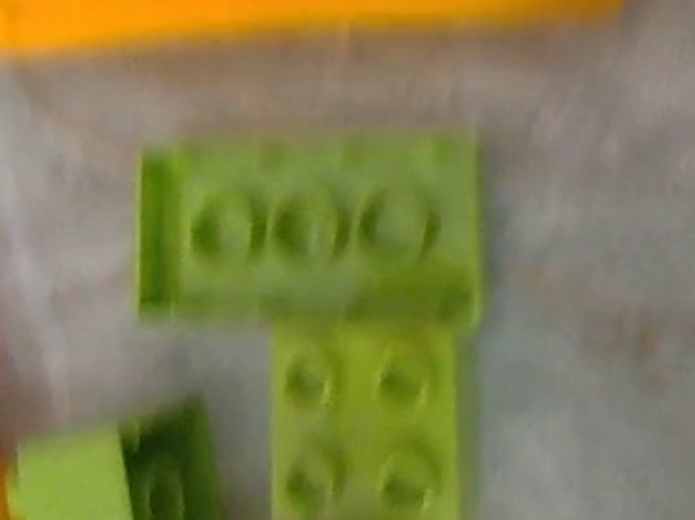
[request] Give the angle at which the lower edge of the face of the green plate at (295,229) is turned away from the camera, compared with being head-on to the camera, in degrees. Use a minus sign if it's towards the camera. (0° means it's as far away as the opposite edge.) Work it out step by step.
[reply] Normal (right, down, forward): x=-0.29, y=0.09, z=-0.95
Result: 4
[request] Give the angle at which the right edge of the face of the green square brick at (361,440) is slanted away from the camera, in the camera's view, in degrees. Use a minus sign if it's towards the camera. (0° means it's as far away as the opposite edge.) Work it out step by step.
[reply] Normal (right, down, forward): x=-0.25, y=0.03, z=-0.97
Result: -14
